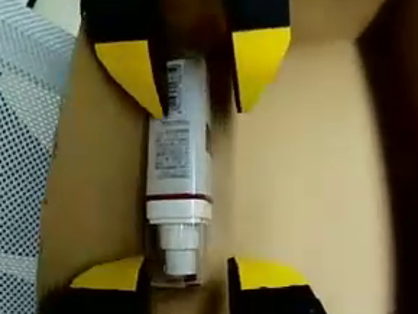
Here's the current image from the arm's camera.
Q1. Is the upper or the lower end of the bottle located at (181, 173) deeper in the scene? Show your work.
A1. Ends: lower (176, 286); upper (186, 59)
Axis, upper to lower (right, down, forward): (-0.02, 0.97, -0.23)
Result: the upper end

